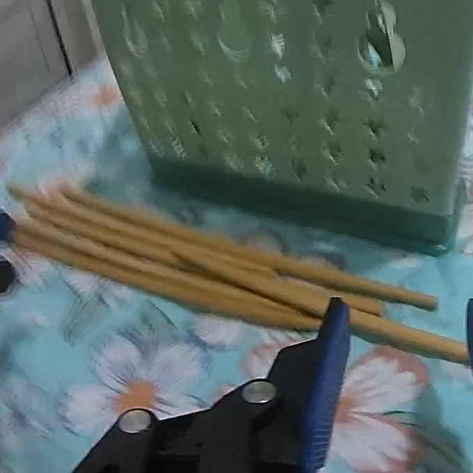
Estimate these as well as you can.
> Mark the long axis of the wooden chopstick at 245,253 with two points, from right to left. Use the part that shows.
437,304 and 61,188
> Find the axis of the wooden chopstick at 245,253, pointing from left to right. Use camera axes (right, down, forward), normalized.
x=0.84, y=0.24, z=-0.48
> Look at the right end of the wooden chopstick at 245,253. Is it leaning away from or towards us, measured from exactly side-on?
towards
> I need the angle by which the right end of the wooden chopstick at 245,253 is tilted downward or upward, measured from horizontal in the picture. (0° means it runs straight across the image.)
17° down
